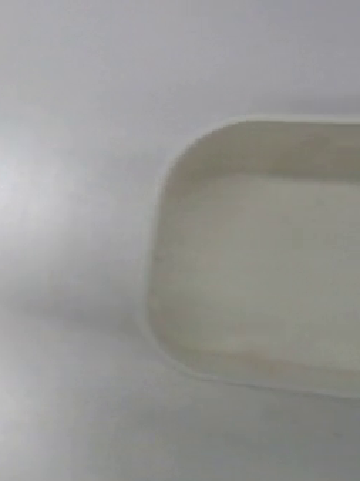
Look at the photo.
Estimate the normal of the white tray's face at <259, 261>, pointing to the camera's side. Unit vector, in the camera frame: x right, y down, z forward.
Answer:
x=0.10, y=-0.03, z=-0.99
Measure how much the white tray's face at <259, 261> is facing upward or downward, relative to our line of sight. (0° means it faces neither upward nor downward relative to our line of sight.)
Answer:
0 deg
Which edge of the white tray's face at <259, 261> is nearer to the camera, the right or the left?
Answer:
Left
